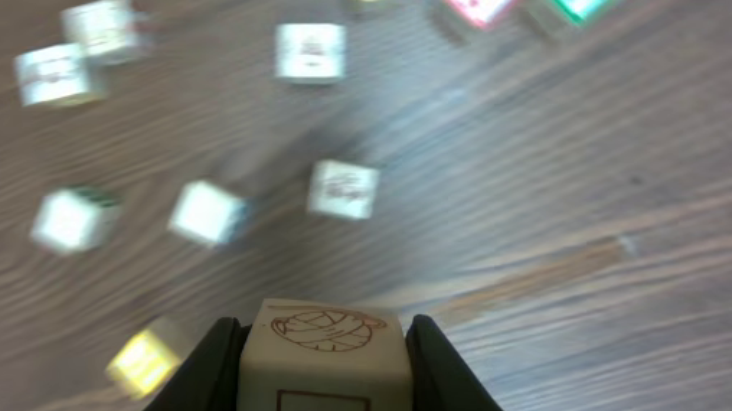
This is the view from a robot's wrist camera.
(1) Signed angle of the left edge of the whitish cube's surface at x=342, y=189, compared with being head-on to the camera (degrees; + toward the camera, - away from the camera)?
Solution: 0
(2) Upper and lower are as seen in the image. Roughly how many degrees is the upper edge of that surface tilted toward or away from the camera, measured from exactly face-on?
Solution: 5 degrees toward
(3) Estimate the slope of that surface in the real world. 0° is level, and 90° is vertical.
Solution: 2 degrees
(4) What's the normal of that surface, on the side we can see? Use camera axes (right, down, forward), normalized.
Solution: (0.06, 0.11, -0.99)
